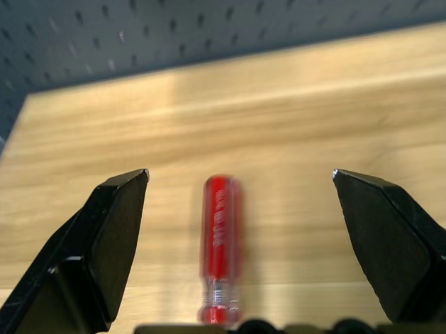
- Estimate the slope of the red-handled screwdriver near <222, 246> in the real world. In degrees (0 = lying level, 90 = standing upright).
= 2 degrees
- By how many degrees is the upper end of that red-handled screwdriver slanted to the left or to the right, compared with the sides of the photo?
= 2 degrees to the right
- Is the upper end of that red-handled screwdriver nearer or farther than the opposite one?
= farther
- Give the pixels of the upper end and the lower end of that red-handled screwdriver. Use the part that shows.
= <224, 175> and <219, 327>
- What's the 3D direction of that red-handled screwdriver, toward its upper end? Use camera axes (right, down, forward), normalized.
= x=0.03, y=-0.87, z=0.49
